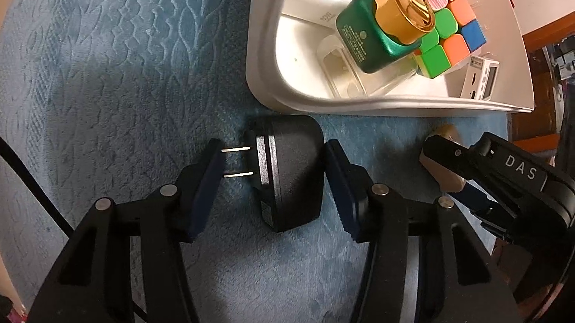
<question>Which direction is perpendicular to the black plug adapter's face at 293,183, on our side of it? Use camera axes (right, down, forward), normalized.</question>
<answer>x=0.37, y=0.21, z=-0.90</answer>
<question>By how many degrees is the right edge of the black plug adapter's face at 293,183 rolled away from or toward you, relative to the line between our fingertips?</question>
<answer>18 degrees away</answer>
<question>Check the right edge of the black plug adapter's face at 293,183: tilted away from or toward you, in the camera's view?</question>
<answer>away</answer>
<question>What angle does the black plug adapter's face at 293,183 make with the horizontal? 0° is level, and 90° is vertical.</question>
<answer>7 degrees</answer>
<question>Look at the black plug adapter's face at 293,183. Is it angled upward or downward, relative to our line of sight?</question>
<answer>down</answer>
